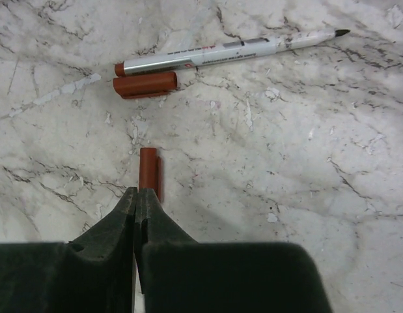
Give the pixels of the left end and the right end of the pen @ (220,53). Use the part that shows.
(114,71) and (349,33)
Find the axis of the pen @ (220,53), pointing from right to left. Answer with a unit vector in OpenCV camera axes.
[-0.98, 0.05, 0.17]
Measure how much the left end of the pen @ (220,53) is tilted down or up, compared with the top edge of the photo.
9 degrees down.
